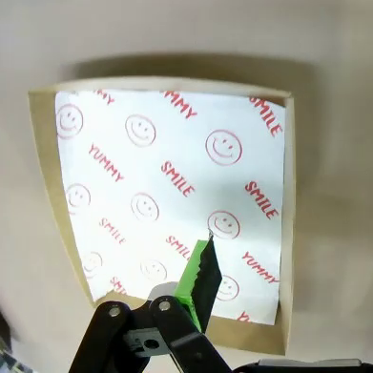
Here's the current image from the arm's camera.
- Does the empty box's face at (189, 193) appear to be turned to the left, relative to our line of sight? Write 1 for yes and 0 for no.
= 1
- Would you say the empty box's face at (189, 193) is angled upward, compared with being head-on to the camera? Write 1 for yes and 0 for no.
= 0
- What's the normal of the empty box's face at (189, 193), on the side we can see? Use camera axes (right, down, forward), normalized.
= x=-0.40, y=0.43, z=-0.81
